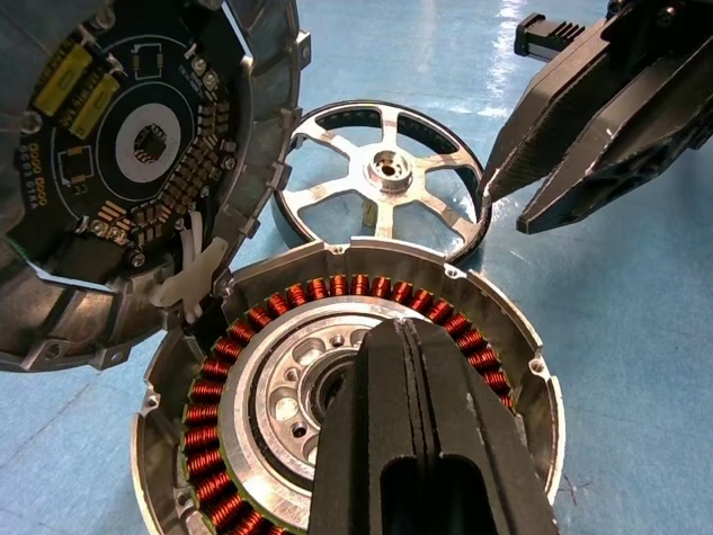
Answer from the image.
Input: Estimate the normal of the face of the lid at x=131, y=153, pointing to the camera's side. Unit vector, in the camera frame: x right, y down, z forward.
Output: (0.87, 0.42, -0.25)
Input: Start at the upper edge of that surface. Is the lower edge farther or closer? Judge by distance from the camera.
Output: farther
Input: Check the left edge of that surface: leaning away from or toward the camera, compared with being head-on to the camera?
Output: toward
